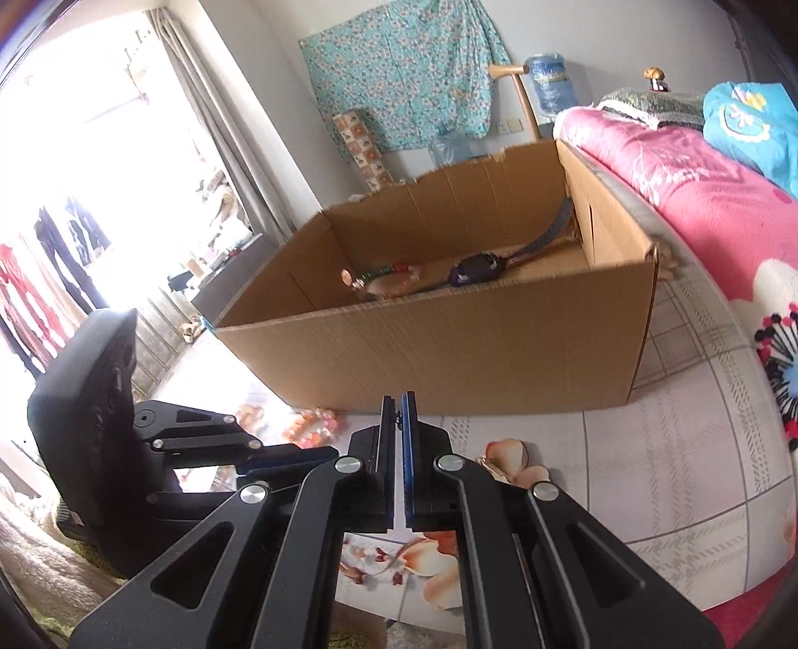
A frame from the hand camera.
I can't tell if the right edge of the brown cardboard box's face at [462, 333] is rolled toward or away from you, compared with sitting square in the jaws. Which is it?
toward

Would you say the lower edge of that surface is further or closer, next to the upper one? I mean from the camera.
further

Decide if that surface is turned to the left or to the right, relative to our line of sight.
left

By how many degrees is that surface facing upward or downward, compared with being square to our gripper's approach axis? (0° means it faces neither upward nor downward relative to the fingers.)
36° down

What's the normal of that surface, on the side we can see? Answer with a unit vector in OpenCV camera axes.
x=-0.25, y=0.74, z=-0.63

